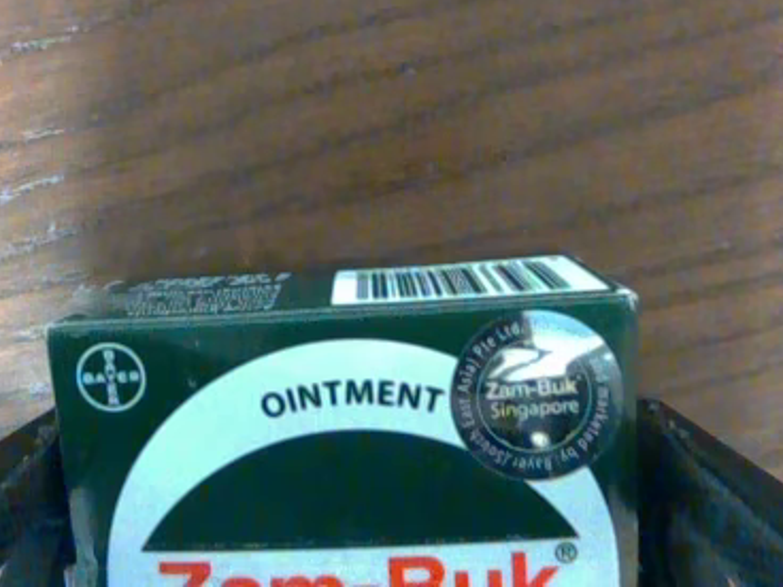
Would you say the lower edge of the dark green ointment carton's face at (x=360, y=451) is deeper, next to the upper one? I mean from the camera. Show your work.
Normal (right, down, forward): (0.01, 0.21, -0.98)
Result: Yes
